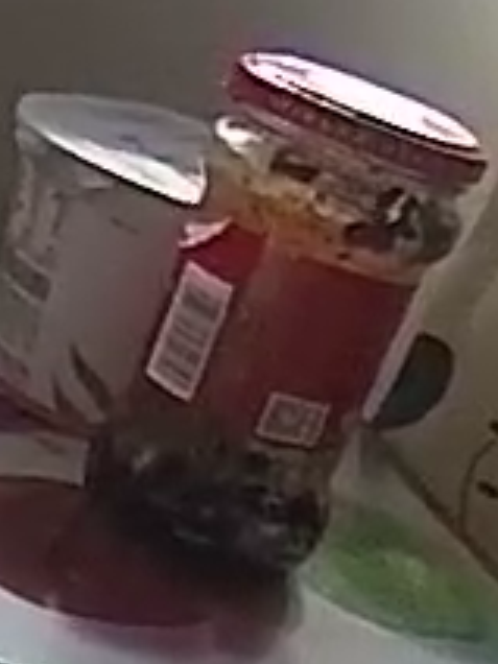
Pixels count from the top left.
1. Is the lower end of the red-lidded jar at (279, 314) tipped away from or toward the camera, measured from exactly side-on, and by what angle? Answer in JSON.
{"direction": "away", "degrees": 15}
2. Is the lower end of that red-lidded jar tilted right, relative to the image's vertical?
No
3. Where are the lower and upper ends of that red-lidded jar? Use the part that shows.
(183, 549) and (375, 82)
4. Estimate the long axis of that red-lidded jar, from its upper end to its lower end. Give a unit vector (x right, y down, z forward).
x=-0.36, y=0.89, z=0.27
